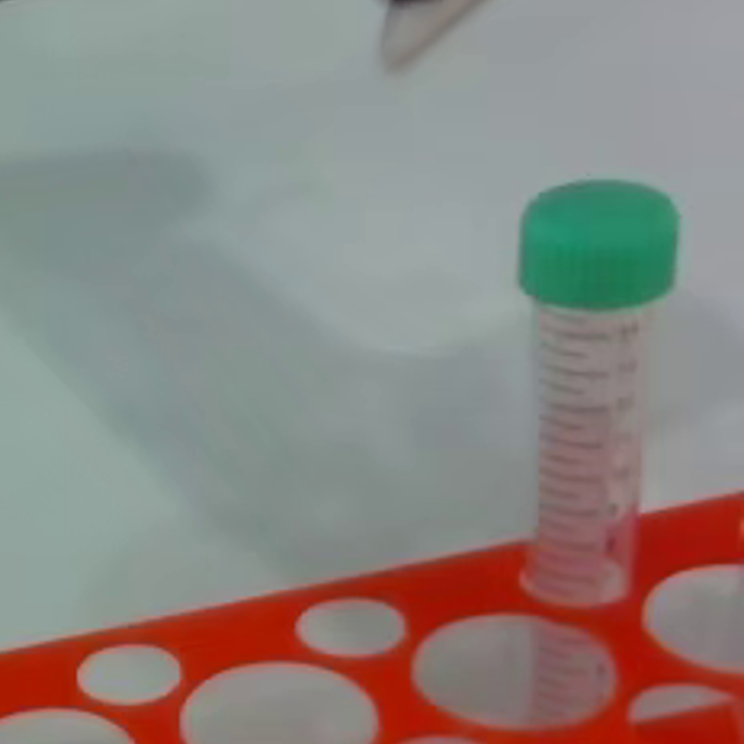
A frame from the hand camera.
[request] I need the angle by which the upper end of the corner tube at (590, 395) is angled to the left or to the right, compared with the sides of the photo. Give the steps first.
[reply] Ends: upper (595, 180); lower (586, 606)
Result: to the right by 1°
